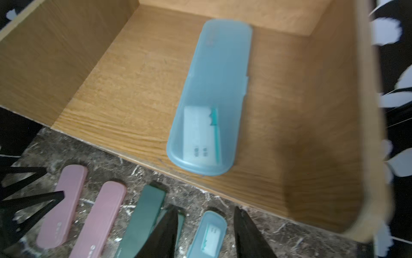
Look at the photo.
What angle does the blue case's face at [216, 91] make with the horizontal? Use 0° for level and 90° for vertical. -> 2 deg.
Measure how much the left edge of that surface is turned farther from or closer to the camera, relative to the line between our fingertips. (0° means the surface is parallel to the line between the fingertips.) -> 0 deg.
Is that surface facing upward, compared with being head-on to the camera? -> Yes.
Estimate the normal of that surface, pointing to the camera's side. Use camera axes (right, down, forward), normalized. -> (0.00, -0.36, -0.93)
